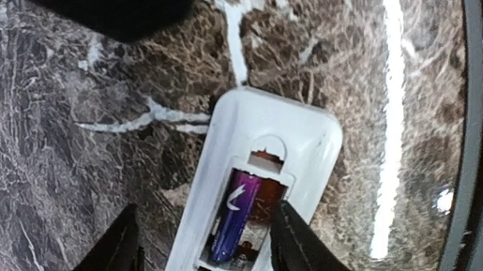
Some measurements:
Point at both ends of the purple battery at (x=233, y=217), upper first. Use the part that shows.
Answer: (x=248, y=172) and (x=218, y=262)
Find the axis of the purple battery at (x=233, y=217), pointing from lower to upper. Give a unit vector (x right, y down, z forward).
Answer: [0.26, -0.93, -0.25]
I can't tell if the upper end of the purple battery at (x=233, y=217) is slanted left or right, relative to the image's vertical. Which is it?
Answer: right
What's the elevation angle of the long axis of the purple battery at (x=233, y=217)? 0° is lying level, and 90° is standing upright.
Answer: 1 deg
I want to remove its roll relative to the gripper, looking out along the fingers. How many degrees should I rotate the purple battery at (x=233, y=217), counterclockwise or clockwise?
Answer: turn it 16 deg counterclockwise
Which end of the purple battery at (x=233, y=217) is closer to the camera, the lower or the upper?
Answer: upper
